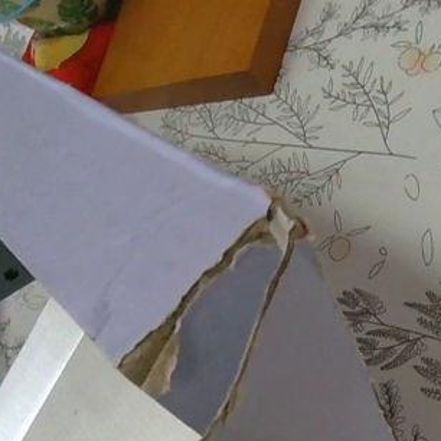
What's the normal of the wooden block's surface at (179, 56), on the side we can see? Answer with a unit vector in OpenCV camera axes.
x=-0.66, y=-0.37, z=-0.65
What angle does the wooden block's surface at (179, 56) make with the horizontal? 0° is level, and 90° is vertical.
1°
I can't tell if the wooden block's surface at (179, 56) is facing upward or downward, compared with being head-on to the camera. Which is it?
up
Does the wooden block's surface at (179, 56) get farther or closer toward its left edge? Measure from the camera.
farther
